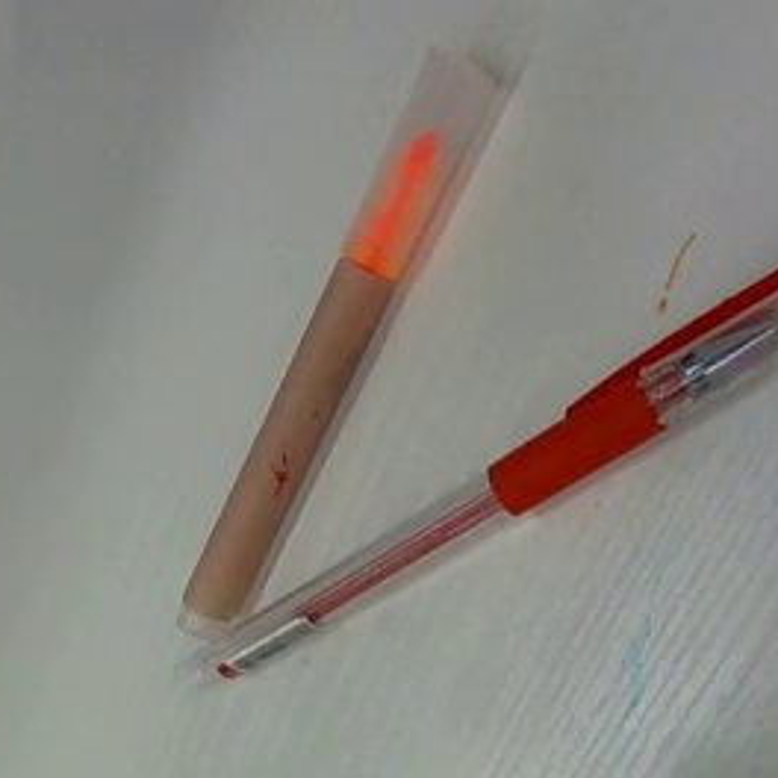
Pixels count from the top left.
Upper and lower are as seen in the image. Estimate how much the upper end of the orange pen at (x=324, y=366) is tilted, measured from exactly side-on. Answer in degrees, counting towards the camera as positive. 2
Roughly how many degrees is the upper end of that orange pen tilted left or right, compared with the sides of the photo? 26° right
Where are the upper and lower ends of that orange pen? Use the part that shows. (x=474, y=62) and (x=193, y=633)
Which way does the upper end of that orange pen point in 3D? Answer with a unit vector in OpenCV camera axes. [0.46, -0.89, -0.03]
